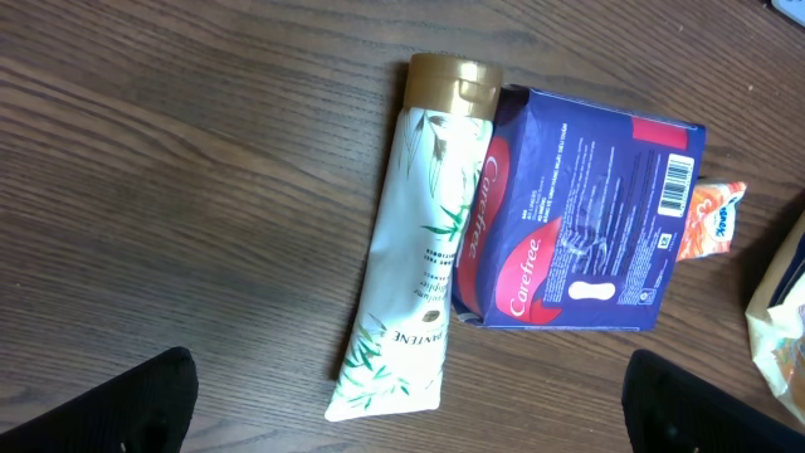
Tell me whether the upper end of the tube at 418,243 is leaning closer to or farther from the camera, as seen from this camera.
Closer to the camera.
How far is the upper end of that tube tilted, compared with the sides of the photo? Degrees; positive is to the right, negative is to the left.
12
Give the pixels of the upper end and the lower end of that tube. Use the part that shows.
457,58 and 378,432
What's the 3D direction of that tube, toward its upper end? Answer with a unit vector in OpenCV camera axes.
x=0.19, y=-0.94, z=-0.28
